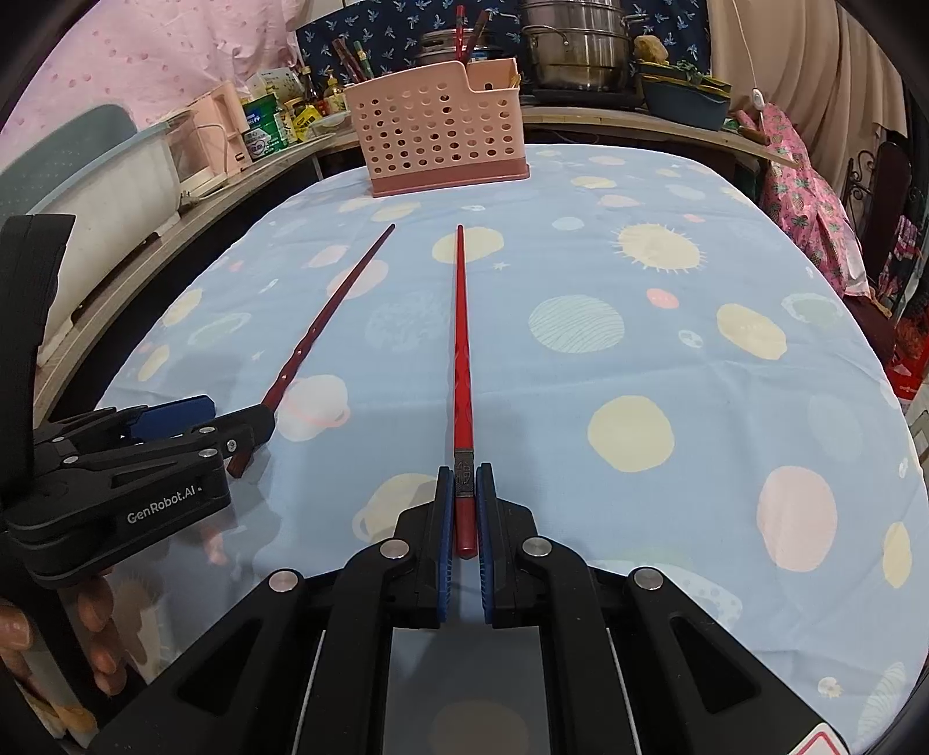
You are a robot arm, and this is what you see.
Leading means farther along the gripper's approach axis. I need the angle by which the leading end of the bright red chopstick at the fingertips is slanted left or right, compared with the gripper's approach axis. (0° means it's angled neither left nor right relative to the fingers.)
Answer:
1° left
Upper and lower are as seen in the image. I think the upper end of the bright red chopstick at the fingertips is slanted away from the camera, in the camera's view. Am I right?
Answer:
yes
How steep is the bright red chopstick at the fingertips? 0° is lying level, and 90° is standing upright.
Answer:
2°
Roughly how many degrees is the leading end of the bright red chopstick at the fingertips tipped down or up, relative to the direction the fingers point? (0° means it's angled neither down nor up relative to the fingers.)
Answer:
32° up
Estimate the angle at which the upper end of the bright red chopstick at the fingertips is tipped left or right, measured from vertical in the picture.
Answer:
1° left
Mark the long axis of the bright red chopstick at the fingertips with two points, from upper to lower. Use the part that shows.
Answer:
(459, 225) and (465, 559)
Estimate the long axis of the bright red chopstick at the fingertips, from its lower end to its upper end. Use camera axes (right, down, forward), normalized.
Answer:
[-0.02, -0.71, 0.70]
